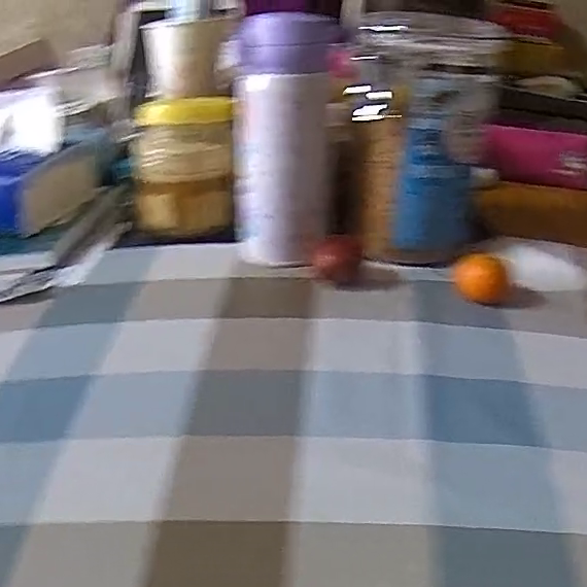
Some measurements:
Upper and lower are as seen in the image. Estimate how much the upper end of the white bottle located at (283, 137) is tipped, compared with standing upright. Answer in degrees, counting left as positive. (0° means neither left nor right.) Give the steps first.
Ends: upper (285, 12); lower (283, 265)
Axis, lower to upper (right, down, forward): (-0.02, -0.90, -0.43)
Up: (-0.01, -0.89, -0.45)
Result: 1
